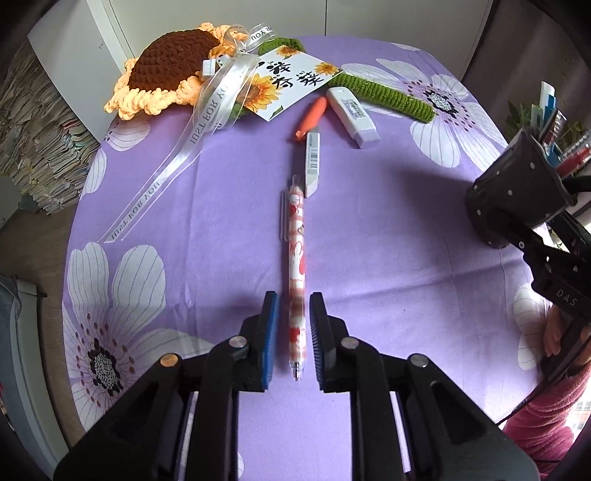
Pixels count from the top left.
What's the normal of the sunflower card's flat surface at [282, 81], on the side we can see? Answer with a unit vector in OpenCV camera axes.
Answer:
x=0.01, y=-0.19, z=-0.98
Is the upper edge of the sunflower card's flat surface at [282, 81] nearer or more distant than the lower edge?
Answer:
More distant.
